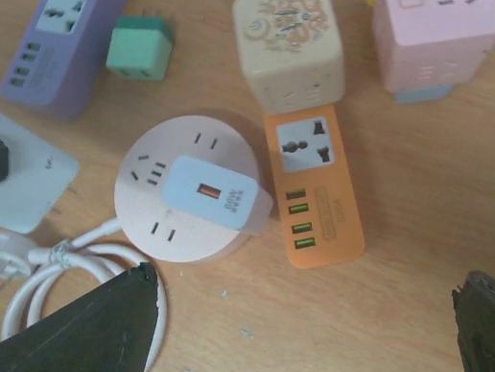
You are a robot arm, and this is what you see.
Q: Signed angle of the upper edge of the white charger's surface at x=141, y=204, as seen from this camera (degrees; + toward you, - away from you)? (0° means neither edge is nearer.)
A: -11
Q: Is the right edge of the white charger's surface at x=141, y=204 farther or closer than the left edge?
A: Closer
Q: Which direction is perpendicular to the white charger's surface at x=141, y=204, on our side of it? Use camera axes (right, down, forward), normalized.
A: (-0.23, -0.20, -0.95)
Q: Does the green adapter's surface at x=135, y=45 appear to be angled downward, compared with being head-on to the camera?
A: No
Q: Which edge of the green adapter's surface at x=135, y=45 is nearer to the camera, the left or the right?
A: Right
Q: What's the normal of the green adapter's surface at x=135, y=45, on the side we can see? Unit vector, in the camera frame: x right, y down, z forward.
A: (-0.22, -0.17, -0.96)
